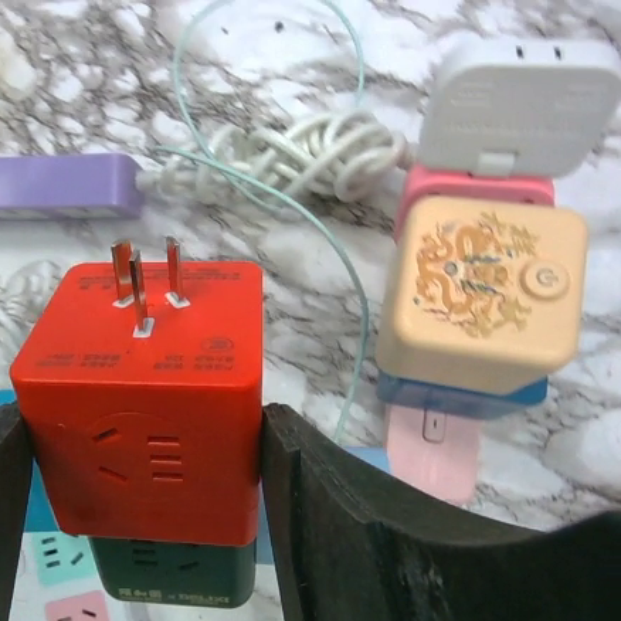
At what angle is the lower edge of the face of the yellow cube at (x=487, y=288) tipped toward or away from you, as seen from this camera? Toward by 19°
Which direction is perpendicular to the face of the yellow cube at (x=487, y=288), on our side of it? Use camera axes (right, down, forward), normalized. (-0.01, -0.29, -0.96)
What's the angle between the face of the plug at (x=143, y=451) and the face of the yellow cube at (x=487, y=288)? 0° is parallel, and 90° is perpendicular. 48°
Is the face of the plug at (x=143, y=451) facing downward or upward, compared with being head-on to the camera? Down
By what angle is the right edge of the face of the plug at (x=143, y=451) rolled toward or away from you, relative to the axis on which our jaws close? Toward by 8°
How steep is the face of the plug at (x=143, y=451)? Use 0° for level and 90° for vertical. 47°
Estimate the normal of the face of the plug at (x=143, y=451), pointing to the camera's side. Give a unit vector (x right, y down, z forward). (0.08, 0.52, -0.85)
